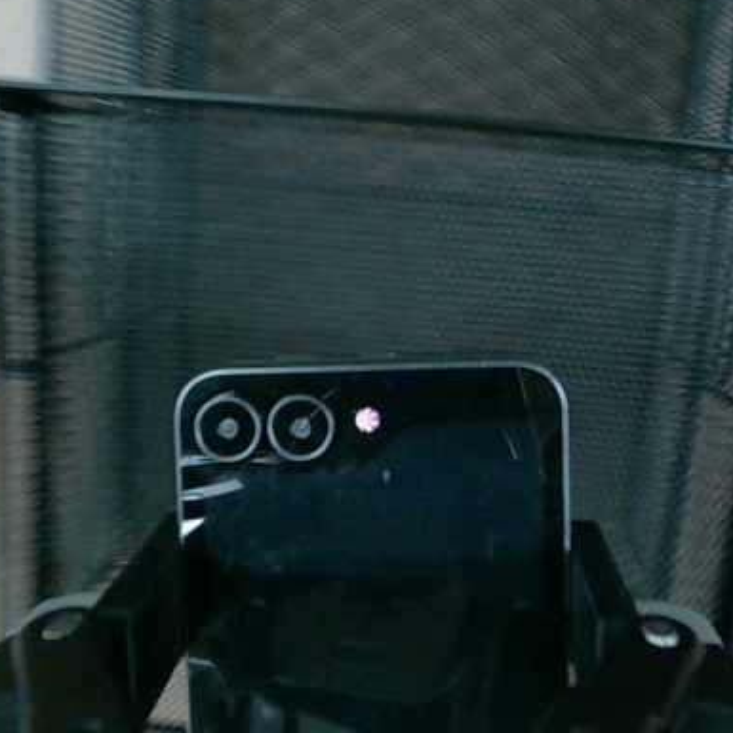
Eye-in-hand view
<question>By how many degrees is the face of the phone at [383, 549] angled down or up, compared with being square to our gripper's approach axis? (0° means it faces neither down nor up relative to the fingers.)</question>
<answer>Up by 1°.</answer>
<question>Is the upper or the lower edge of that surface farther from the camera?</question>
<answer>Lower.</answer>
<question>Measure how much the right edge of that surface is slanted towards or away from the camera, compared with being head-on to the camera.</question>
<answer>Towards by 4°.</answer>
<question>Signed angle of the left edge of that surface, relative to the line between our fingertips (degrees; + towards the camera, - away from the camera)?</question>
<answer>0</answer>
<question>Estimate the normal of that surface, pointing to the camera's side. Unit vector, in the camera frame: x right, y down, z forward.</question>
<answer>[-0.09, 0.22, -0.97]</answer>
